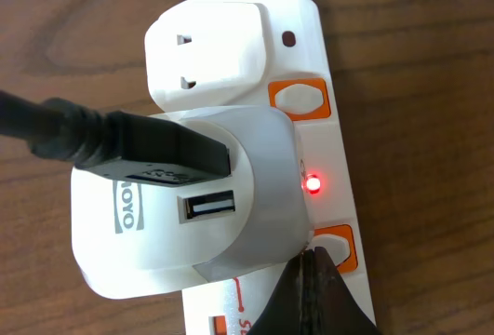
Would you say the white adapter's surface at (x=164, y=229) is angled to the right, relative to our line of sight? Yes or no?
no

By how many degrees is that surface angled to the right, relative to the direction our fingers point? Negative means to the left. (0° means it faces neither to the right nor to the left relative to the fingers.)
-10

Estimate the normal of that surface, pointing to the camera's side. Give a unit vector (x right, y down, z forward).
(-0.31, -0.12, -0.94)

